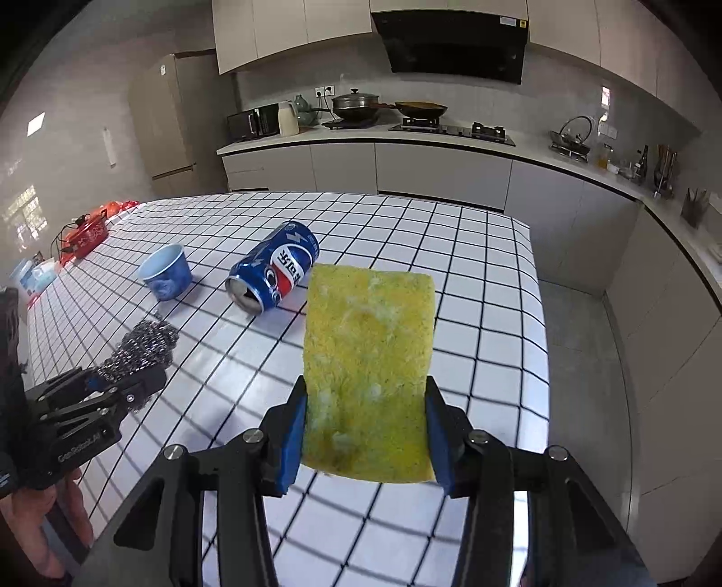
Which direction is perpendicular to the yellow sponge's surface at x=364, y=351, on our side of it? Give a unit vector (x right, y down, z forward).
x=-0.08, y=-0.59, z=-0.81

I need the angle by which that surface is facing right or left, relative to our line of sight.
Left by 4 degrees.

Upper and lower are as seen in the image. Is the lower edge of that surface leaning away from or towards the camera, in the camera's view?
Towards.

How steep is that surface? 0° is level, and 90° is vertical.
12 degrees.

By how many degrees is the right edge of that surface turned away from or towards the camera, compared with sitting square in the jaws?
Towards by 4 degrees.

